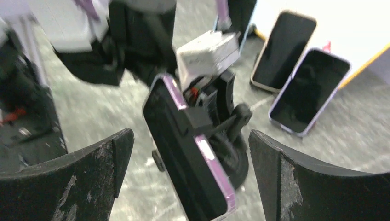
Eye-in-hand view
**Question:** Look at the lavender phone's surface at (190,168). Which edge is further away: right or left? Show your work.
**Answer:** Normal (right, down, forward): [-0.72, 0.11, -0.69]
Result: left

